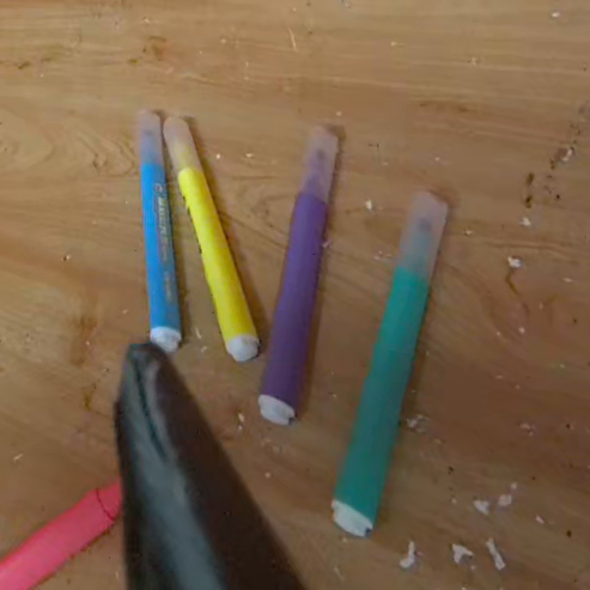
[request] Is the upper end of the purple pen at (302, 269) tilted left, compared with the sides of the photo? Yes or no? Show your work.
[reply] Ends: upper (325, 128); lower (276, 423)
Result: no
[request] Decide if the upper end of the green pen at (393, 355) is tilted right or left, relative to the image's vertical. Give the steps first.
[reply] Ends: upper (433, 195); lower (349, 532)
Result: right
